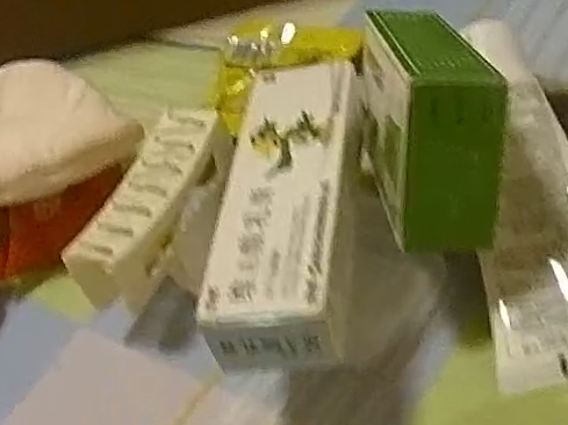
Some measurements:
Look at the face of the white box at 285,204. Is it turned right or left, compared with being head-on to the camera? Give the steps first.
Normal (right, down, forward): x=-0.25, y=-0.71, z=-0.66
Result: Left.
